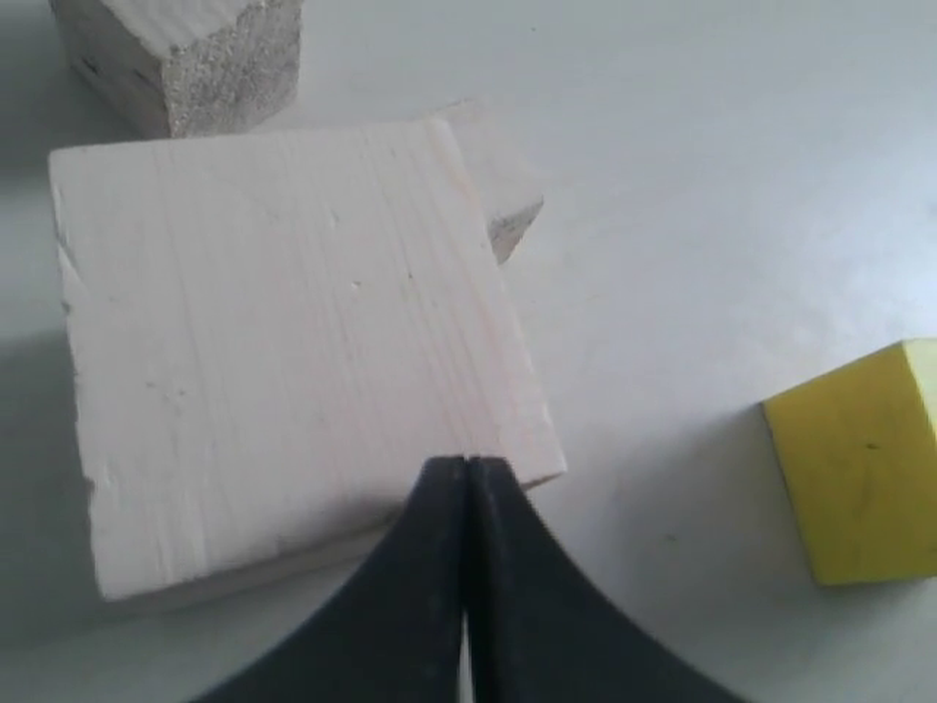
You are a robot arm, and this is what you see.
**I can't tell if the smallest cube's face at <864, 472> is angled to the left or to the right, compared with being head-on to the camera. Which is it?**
To the left.

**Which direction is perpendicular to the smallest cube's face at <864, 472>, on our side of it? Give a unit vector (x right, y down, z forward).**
[-0.94, 0.02, -0.33]

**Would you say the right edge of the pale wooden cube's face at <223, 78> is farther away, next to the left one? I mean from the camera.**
Yes.

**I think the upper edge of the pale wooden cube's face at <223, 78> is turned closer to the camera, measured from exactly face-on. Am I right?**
Yes.

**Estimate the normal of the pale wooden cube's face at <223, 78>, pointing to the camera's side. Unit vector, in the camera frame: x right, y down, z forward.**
[0.72, 0.69, -0.05]

